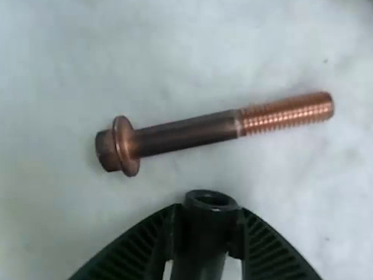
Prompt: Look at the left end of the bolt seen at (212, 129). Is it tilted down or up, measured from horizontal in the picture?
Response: Down.

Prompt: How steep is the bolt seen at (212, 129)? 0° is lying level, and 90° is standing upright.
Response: 8°.

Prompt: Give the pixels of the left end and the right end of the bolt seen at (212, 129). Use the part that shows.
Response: (96, 154) and (333, 102)

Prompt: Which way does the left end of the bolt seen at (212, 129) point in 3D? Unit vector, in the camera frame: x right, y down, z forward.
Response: x=-0.97, y=0.21, z=0.15

